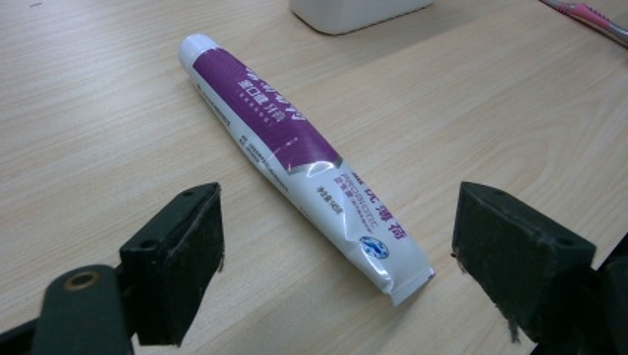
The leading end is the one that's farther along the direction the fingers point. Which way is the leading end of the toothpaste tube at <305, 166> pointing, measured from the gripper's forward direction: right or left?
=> left
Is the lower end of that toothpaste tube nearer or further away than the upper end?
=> nearer
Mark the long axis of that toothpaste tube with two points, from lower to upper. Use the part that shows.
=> <417, 290> and <187, 37>
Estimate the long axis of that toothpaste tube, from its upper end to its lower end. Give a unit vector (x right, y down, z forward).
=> [0.60, 0.67, -0.44]
